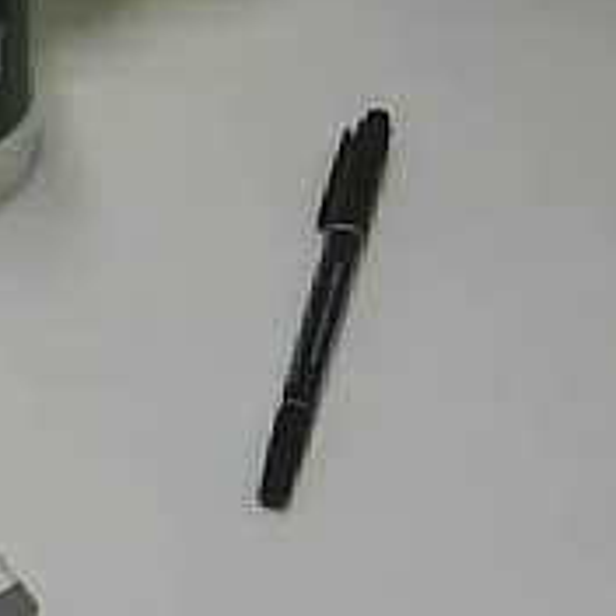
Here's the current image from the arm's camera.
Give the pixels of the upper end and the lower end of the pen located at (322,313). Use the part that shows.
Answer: (374,109) and (271,509)
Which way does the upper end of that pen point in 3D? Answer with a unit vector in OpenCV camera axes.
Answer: [0.17, -0.71, 0.68]
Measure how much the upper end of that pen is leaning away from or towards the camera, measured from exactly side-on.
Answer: away from the camera by 44 degrees
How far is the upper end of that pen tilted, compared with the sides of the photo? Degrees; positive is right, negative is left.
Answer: 14
